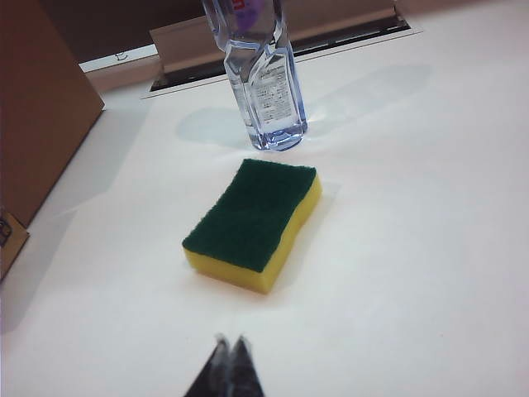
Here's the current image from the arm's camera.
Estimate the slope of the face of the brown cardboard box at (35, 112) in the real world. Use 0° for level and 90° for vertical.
90°
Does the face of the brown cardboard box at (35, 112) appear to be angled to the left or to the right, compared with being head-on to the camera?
right
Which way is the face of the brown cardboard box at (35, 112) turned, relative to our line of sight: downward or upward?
up
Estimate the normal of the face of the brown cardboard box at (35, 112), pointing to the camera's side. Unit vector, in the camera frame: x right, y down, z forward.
x=0.97, y=-0.13, z=-0.21
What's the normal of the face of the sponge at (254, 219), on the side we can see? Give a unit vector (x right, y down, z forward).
x=-0.23, y=-0.68, z=-0.70
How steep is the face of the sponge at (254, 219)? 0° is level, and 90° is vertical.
2°
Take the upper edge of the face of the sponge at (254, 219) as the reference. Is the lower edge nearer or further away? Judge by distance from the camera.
nearer
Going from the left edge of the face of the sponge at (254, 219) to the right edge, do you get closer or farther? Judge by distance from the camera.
closer
